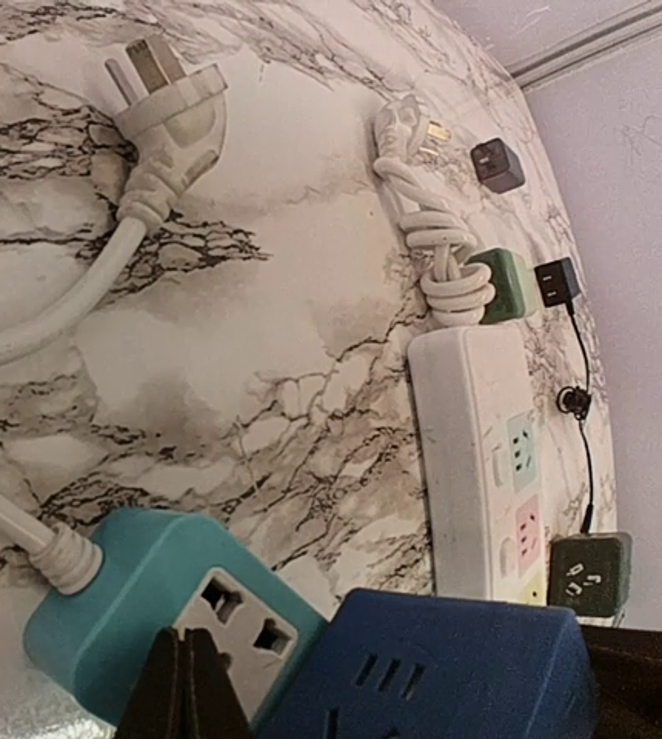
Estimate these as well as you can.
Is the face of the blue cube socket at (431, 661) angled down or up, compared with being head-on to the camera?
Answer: up
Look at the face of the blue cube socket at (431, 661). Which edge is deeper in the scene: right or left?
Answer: left
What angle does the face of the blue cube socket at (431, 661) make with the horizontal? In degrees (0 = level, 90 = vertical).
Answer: 89°
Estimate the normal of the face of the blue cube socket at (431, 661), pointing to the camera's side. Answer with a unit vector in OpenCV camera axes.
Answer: (-0.54, -0.73, -0.41)
